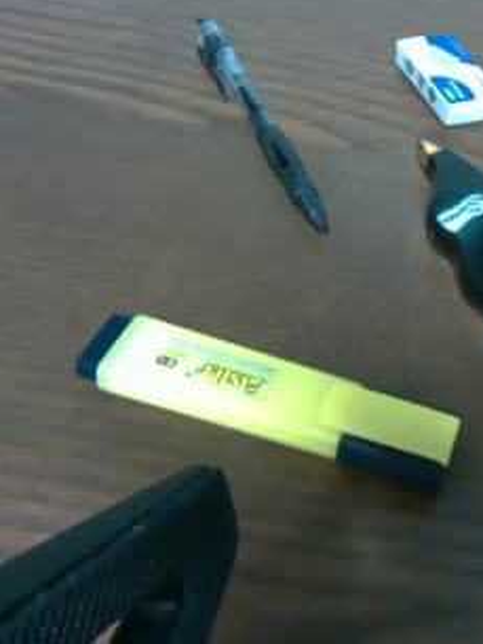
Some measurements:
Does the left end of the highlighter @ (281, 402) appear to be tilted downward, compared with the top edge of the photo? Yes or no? No.
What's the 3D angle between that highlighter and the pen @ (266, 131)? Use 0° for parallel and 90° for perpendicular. 42°.
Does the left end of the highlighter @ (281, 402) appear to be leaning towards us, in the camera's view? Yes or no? No.
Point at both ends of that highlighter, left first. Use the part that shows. (87, 341) and (451, 455)
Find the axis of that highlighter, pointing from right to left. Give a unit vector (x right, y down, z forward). [-0.88, -0.31, 0.37]
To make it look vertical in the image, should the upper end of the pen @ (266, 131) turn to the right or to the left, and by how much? Turn it to the right by 31°.
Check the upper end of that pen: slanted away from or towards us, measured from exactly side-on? Away from us.
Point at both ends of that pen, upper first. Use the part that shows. (198, 20) and (327, 232)
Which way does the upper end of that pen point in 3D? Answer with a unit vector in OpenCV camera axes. [-0.35, -0.75, 0.56]
